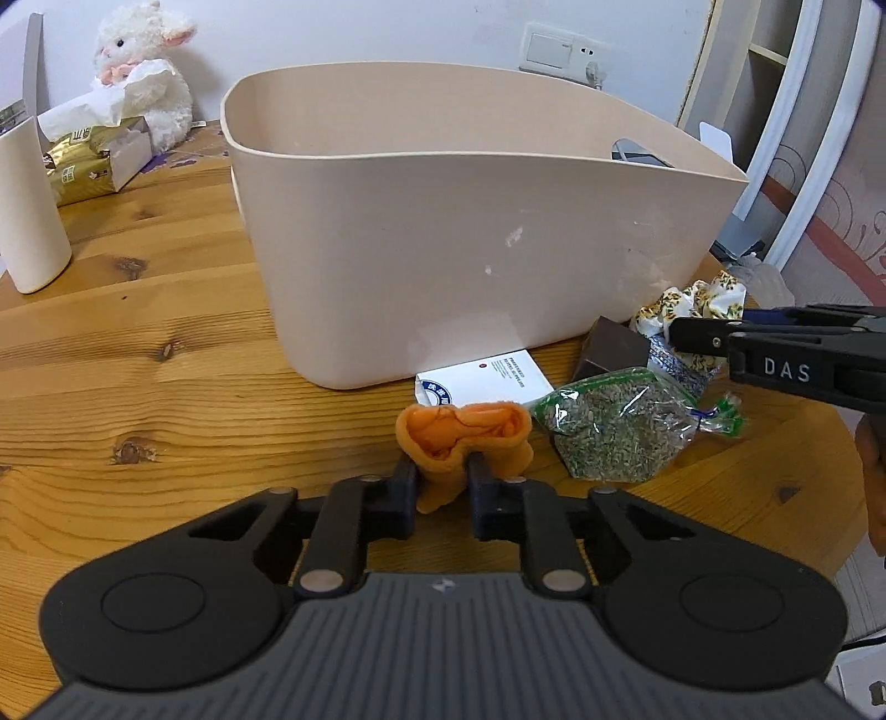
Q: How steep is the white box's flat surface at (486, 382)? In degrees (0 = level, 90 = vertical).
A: 1°
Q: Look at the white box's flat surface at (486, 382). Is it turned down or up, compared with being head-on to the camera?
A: up
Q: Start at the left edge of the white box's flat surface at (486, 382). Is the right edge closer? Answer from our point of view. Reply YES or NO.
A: NO
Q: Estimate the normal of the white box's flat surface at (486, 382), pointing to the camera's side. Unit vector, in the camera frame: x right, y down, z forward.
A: [0.11, -0.66, -0.75]
